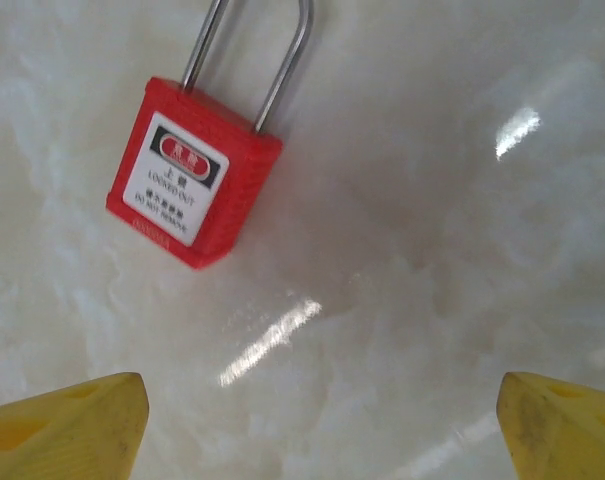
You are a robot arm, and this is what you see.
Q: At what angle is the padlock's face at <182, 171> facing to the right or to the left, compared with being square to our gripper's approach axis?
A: 15 degrees left
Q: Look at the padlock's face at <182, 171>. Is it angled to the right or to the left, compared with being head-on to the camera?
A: left
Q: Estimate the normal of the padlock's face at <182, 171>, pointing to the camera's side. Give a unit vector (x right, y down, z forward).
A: (-0.29, 0.25, -0.92)
